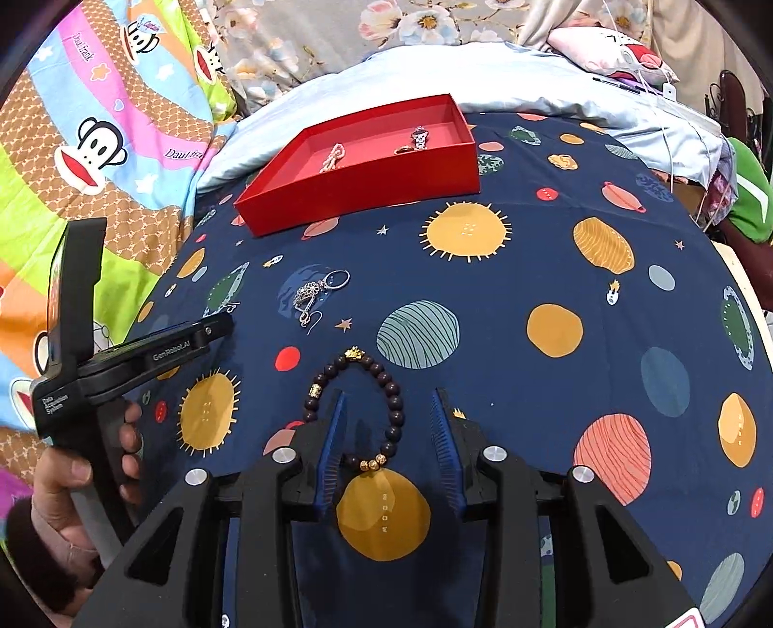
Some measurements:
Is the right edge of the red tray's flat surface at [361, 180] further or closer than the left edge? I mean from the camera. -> Closer.
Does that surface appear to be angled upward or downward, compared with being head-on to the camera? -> Down.
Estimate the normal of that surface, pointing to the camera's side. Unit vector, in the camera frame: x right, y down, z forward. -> (-0.08, 0.82, -0.57)
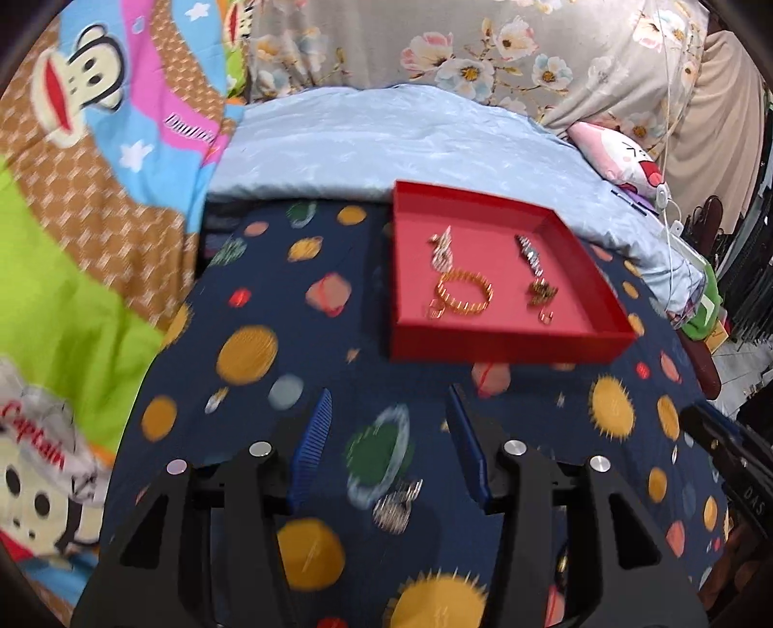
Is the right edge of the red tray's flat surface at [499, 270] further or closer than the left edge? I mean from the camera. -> Further.
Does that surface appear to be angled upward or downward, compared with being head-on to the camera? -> Up.
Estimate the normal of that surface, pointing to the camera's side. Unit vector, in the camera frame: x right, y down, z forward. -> (0.11, -0.65, -0.75)
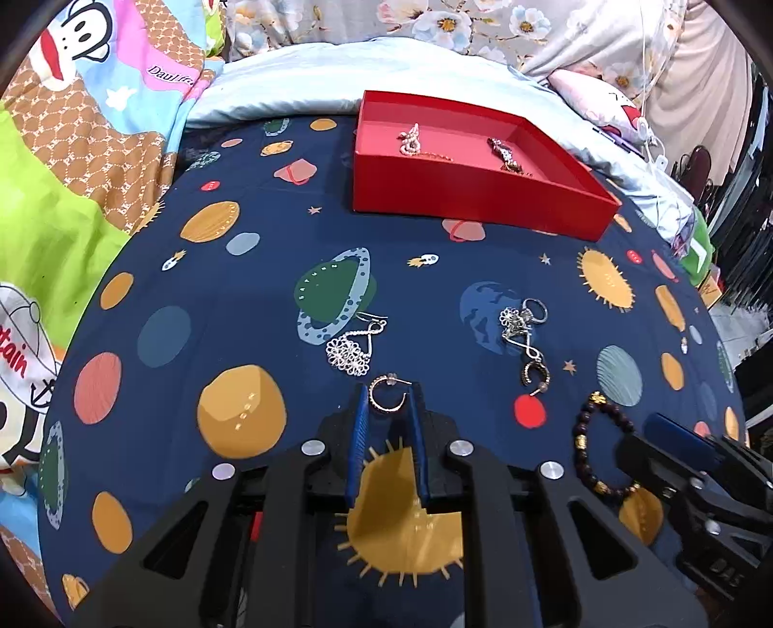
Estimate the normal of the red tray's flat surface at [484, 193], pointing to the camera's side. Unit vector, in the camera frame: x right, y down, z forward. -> (0.04, 0.83, -0.55)
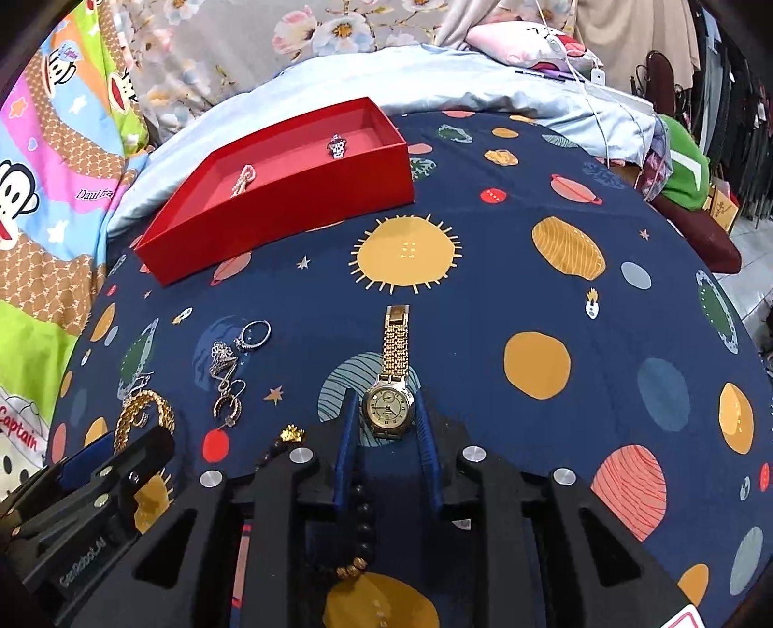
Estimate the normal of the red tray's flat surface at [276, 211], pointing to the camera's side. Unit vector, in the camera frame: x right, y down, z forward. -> (0.17, 0.79, -0.59)
